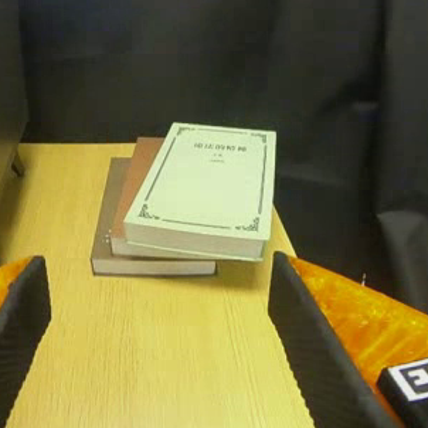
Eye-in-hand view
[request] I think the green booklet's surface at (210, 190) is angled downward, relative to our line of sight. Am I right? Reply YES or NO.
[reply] NO
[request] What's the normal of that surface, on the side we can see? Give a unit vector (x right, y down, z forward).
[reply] (-0.03, -0.66, -0.75)
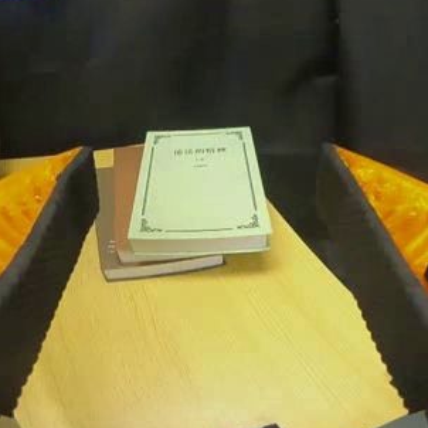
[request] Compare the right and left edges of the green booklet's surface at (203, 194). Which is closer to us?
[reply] right
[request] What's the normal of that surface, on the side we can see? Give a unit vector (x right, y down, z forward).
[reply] (-0.12, -0.57, -0.81)
